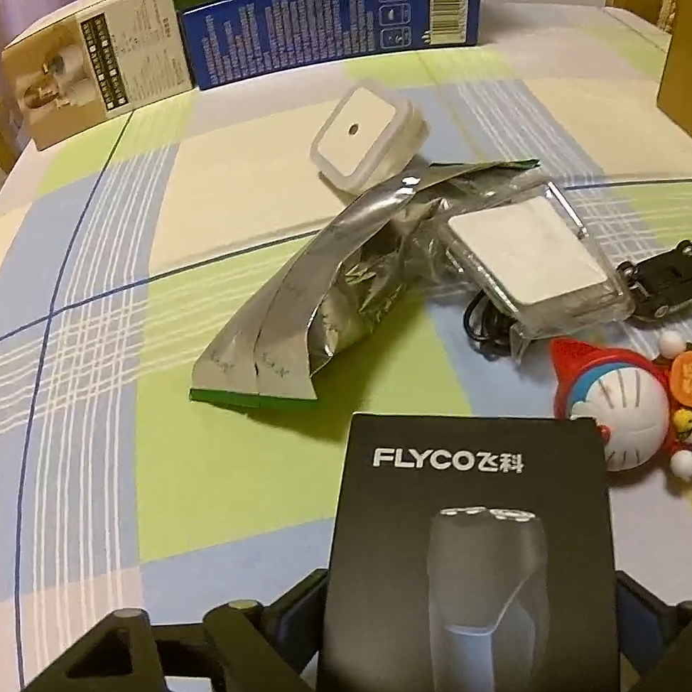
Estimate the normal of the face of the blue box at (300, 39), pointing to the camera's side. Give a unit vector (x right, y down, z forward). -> (0.15, 0.73, -0.67)
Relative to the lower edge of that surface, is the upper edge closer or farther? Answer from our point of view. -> closer
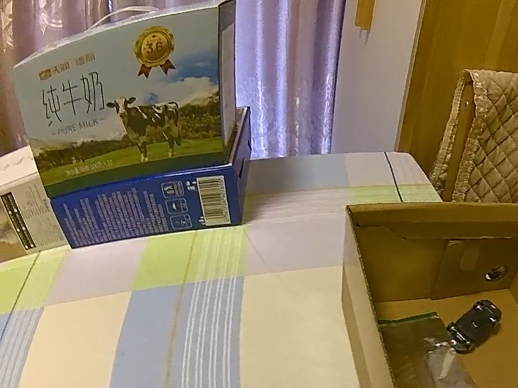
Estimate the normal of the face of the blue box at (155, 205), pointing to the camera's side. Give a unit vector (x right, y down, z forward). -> (-0.03, 0.53, -0.85)
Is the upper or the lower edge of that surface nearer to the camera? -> upper
